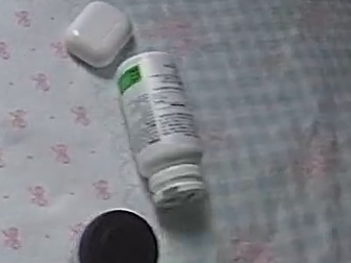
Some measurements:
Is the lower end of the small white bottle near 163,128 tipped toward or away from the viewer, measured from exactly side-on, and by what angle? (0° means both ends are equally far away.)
Toward by 17°
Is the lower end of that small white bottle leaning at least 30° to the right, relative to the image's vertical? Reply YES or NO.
NO
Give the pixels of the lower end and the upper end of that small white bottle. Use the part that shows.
182,204 and 141,53
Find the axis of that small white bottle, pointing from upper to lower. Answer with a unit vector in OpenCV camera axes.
x=0.26, y=0.92, z=-0.28
